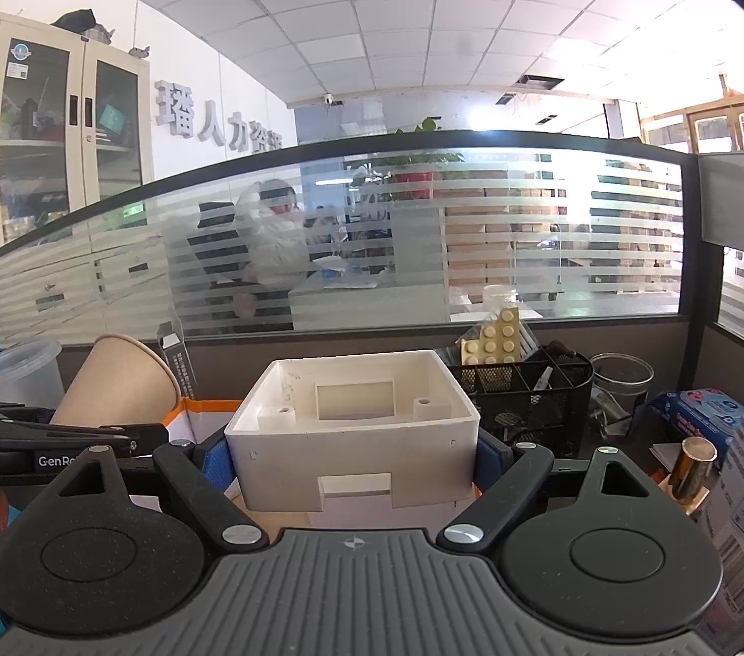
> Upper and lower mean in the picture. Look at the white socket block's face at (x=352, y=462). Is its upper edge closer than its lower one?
yes
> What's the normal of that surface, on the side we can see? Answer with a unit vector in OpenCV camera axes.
x=0.07, y=0.08, z=-0.99
